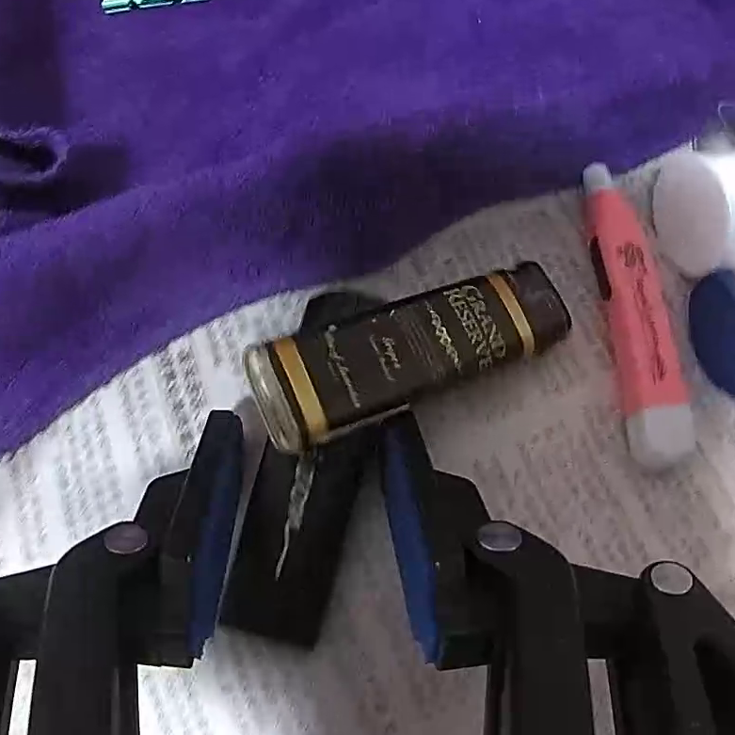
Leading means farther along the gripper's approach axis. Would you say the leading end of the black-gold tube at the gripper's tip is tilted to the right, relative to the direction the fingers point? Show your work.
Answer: Ends: right x=558, y=286; left x=259, y=409
Axis, left to right (right, down, forward): [0.87, -0.35, 0.35]
Fingers: [-0.10, -0.40, 0.91]
Result: Yes.
